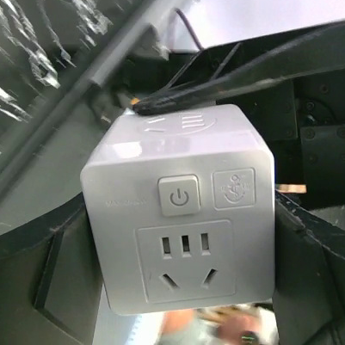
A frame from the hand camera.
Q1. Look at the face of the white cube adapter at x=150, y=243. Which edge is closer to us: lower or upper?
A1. upper

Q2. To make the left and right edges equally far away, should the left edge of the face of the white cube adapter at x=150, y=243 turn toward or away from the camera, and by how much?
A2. turn it toward the camera by 5 deg

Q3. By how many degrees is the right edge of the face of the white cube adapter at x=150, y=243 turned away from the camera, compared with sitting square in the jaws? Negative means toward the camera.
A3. 2

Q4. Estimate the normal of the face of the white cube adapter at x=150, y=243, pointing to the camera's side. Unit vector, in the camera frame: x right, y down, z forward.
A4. [-0.02, 0.37, -0.93]

